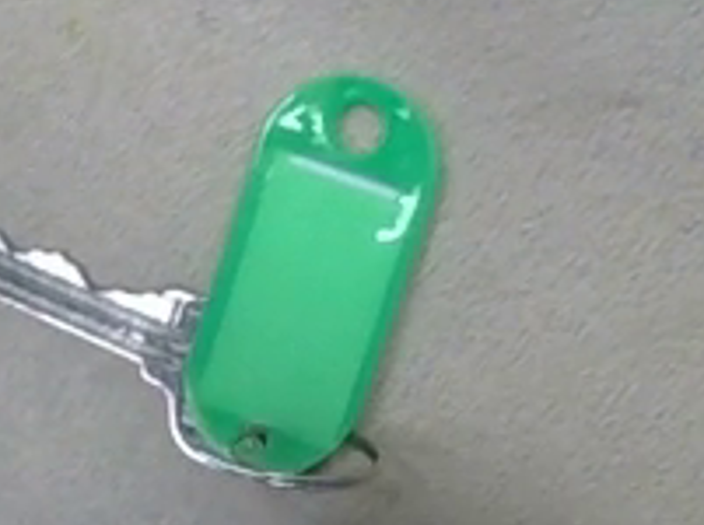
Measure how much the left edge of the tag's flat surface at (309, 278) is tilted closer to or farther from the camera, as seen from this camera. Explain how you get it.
Normal (right, down, forward): [-0.20, -0.02, -0.98]
Result: 13 deg farther.
